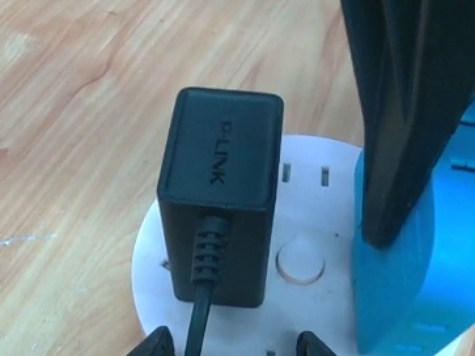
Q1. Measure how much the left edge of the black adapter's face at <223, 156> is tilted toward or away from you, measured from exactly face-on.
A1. Away from me by 3 degrees

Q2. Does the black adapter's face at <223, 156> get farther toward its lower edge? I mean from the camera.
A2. No

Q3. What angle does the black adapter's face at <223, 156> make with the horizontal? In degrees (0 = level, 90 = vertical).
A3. 4 degrees

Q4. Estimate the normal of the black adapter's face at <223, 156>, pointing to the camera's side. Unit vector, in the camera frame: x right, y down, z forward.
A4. [-0.01, -0.58, -0.81]

